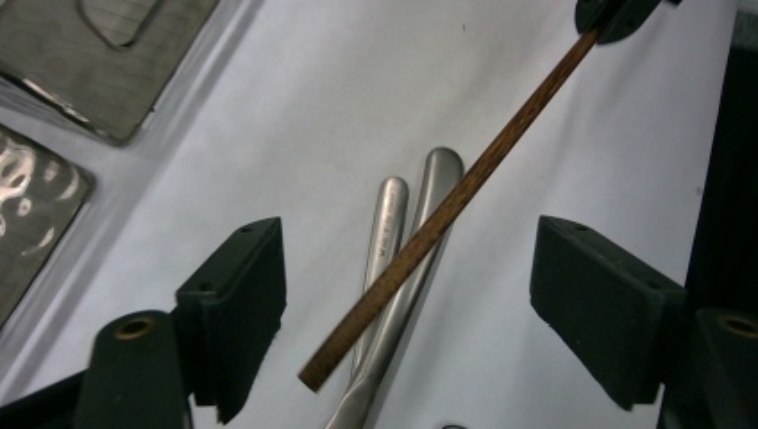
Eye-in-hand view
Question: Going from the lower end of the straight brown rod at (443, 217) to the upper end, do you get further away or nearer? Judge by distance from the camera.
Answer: further away

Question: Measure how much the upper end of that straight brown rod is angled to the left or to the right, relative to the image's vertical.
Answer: 39° to the right

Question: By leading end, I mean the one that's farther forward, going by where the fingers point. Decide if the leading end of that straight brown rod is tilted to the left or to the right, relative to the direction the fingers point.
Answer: to the right

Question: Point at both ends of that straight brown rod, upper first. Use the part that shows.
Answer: (595, 30) and (306, 384)

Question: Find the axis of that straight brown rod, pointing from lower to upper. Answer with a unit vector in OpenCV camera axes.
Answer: [0.64, -0.72, 0.29]

